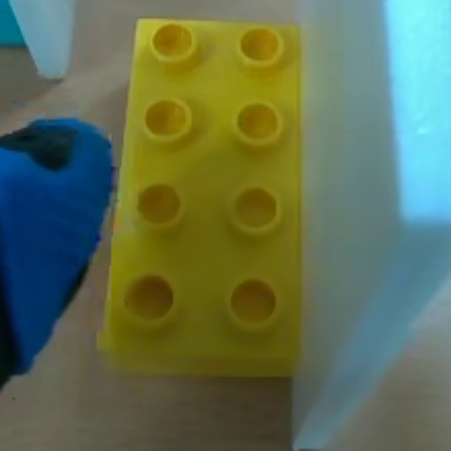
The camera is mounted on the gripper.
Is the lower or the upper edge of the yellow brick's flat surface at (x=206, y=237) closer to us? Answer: Lower.
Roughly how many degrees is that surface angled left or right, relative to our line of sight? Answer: Left by 1°.
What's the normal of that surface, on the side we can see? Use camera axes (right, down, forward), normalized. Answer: [0.00, -0.30, -0.95]
